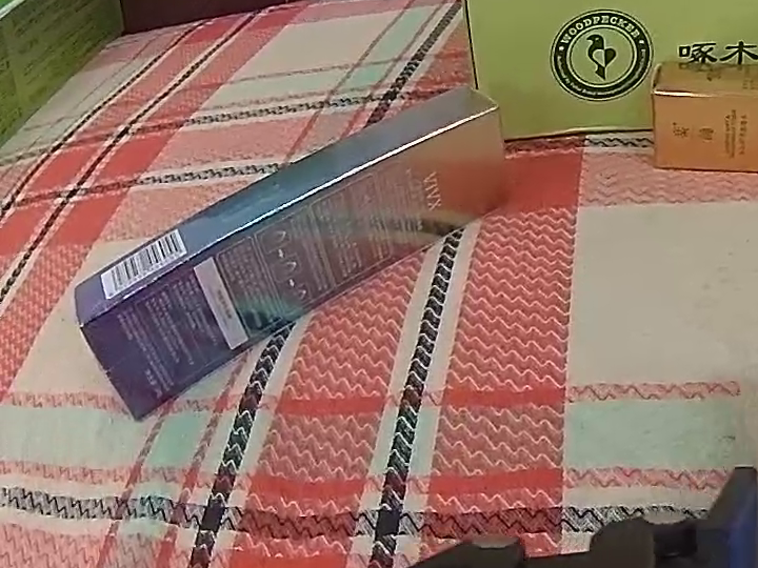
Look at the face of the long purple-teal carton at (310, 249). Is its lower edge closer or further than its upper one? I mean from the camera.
further
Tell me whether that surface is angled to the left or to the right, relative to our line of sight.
right
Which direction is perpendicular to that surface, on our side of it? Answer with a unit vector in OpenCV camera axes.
x=0.44, y=0.46, z=-0.77
